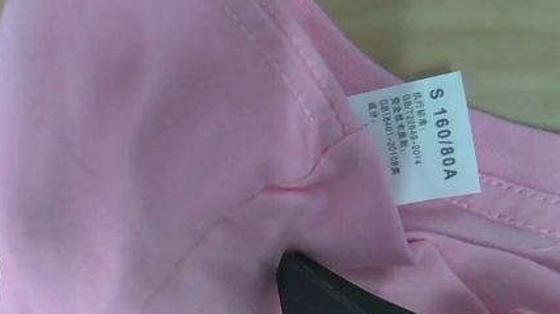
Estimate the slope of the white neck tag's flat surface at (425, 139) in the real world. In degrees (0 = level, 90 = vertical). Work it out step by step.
Normal (right, down, forward): (0.01, 0.04, -1.00)
Up: (-0.07, 0.19, -0.98)
Result: 10 degrees
